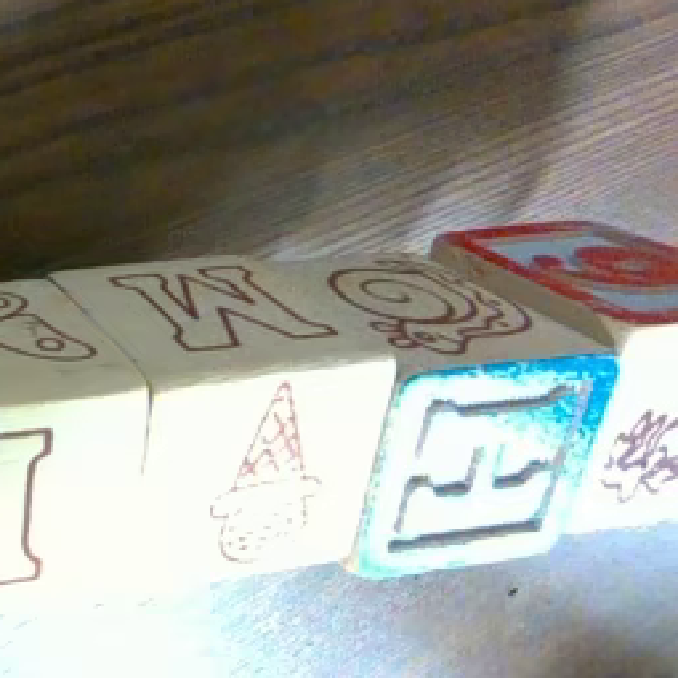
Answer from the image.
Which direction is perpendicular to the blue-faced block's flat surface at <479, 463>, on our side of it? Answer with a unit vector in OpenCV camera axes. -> (0.63, 0.43, -0.65)
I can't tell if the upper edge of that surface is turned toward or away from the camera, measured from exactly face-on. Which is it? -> Toward.
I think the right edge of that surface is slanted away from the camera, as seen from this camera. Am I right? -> Yes.
